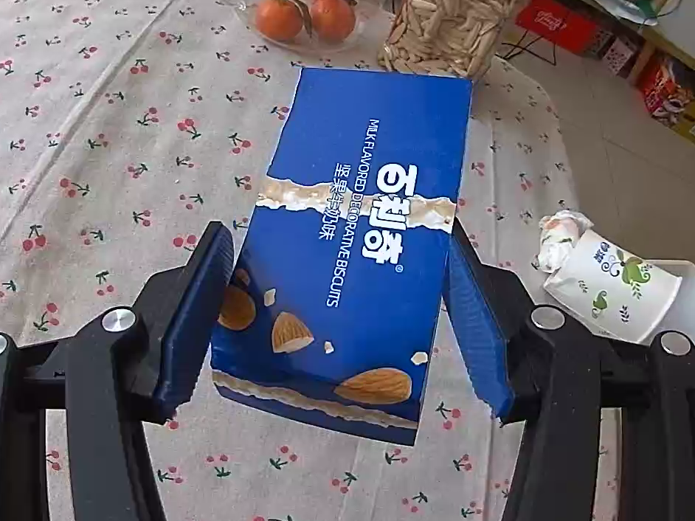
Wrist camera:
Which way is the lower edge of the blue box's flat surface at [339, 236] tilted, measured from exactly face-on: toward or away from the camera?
Toward.
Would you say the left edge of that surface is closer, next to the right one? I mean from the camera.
No.
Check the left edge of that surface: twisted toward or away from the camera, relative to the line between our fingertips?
Away.
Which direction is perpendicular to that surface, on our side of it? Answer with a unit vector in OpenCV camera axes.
[-0.17, -0.34, -0.93]
